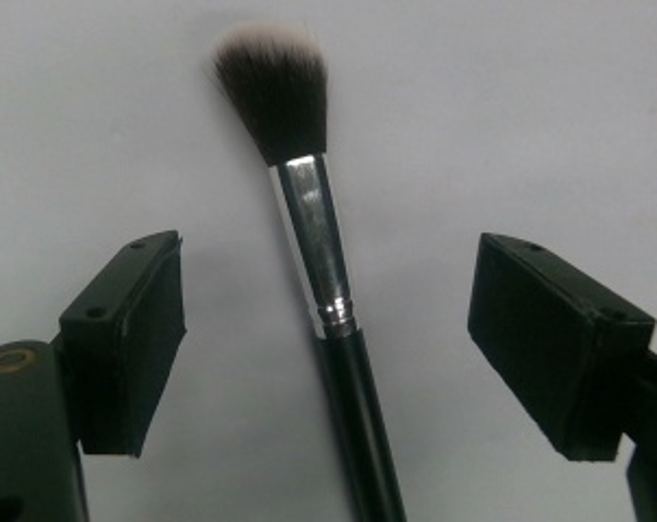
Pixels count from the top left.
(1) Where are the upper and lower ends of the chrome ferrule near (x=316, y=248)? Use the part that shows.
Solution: (x=296, y=159) and (x=336, y=338)
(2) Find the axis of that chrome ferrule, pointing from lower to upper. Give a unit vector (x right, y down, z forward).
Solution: x=-0.21, y=-0.97, z=-0.13
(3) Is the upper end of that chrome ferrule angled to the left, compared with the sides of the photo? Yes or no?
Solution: yes
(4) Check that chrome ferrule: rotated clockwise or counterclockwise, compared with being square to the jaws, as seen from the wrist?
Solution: CCW
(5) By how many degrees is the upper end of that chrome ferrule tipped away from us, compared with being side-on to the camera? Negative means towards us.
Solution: -6
